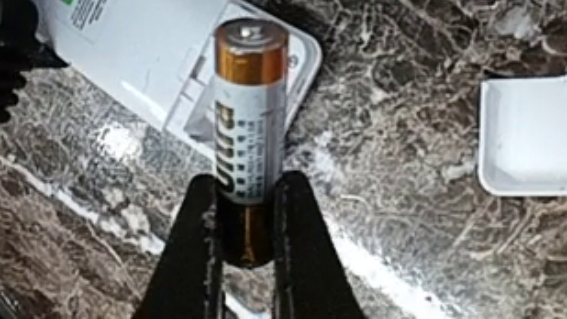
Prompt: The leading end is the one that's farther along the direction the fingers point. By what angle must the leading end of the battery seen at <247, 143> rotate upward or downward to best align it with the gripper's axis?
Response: Turn it downward by 73 degrees

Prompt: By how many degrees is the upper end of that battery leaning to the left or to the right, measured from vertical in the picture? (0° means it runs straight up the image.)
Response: To the right by 2 degrees

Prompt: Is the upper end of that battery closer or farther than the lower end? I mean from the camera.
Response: Closer

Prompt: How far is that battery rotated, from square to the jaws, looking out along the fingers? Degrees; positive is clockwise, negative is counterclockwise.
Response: 2

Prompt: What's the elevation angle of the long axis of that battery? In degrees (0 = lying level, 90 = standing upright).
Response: 21 degrees

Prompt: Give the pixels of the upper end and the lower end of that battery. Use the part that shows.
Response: <250, 19> and <243, 266>

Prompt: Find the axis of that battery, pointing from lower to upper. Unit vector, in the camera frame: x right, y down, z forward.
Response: [0.04, -0.83, -0.56]

